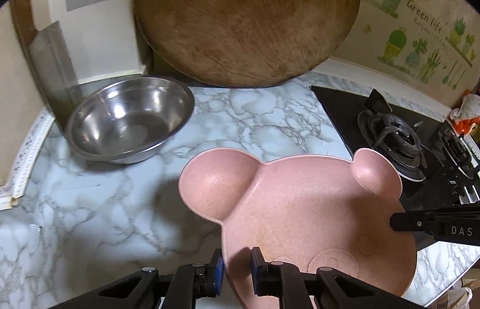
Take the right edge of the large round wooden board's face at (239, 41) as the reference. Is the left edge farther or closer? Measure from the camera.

closer

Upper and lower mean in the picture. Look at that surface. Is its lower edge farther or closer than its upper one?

farther

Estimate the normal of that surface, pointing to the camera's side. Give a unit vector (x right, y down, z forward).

[0.23, 0.77, -0.59]

